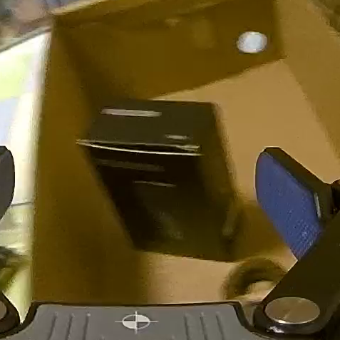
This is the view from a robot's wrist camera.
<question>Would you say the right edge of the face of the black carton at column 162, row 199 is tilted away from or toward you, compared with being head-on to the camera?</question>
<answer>Toward.</answer>
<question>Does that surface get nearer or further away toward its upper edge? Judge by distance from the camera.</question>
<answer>Nearer.</answer>
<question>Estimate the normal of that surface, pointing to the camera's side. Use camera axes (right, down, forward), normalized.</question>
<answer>(-0.27, 0.76, -0.59)</answer>
